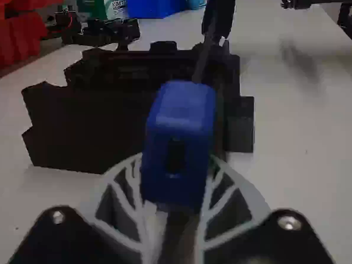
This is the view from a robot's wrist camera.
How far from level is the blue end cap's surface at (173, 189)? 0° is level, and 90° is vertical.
77°

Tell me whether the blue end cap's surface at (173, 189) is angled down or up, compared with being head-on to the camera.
down

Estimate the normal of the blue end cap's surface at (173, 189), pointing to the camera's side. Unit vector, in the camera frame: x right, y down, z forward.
[-0.09, 0.35, -0.93]

